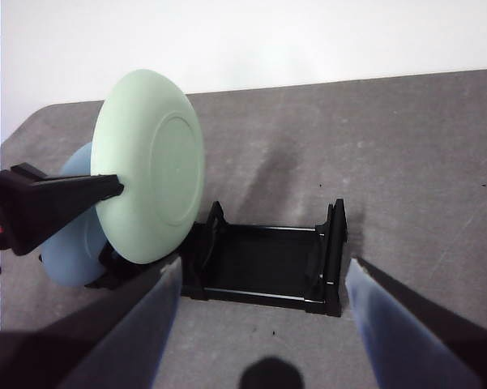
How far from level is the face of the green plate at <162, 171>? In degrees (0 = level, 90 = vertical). 88°
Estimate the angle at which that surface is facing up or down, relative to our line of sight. Down by 4°
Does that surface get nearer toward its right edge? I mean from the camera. No
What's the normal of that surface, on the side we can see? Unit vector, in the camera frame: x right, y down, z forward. [0.93, 0.07, -0.35]
